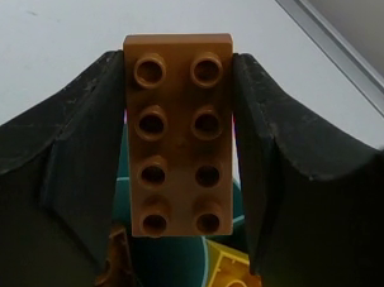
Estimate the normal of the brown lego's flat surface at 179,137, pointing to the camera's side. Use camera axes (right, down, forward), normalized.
(0.01, 0.39, -0.92)
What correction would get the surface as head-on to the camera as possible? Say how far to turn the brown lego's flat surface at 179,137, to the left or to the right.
turn it 1 deg right
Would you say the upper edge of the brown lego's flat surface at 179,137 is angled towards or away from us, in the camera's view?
towards
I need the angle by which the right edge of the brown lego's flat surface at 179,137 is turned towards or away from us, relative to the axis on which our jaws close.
1 deg away
